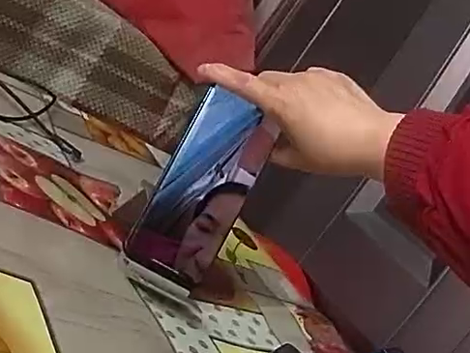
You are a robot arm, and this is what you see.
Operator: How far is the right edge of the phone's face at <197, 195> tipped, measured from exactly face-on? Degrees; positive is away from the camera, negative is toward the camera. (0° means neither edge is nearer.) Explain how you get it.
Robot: Normal (right, down, forward): x=0.47, y=0.07, z=-0.88
Result: 25
